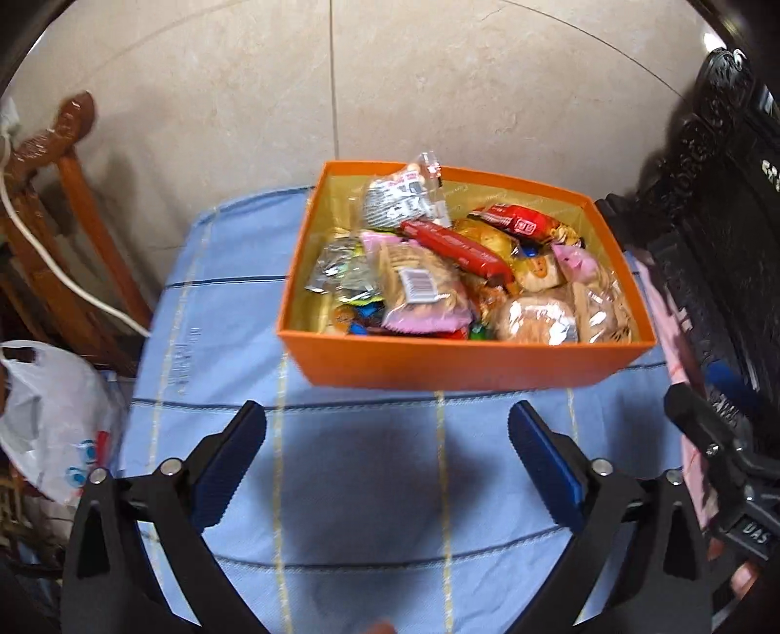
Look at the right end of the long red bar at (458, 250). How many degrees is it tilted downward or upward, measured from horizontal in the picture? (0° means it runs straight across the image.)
29 degrees downward

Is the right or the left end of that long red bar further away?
the left end

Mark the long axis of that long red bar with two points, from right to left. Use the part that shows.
(513, 282) and (402, 220)

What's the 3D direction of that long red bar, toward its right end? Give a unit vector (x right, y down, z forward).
(0.59, 0.53, -0.61)

